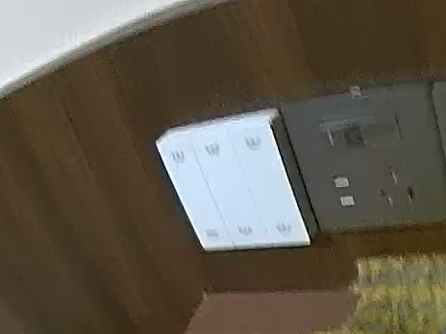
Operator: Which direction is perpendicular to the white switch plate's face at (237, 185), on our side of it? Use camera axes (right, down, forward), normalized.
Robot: [-0.49, 0.47, -0.73]
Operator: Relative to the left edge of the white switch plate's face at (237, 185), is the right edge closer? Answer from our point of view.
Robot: yes
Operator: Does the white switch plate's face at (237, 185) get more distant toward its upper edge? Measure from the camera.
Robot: no
